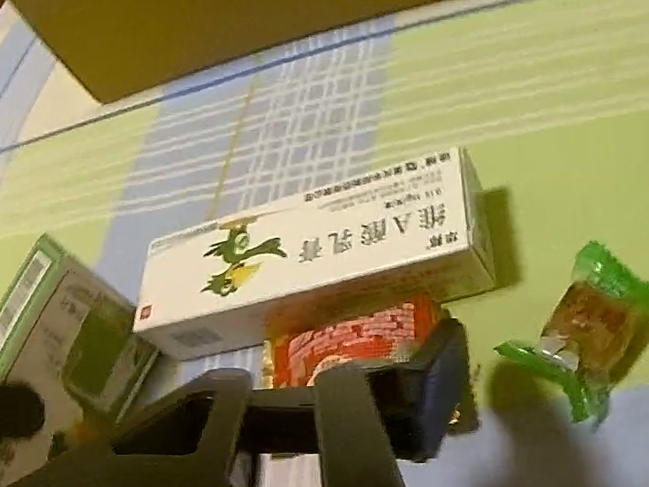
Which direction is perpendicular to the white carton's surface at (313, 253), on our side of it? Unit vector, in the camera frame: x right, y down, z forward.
(-0.48, -0.50, -0.72)
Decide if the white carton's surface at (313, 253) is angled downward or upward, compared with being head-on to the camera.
upward
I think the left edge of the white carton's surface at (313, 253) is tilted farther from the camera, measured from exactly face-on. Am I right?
yes
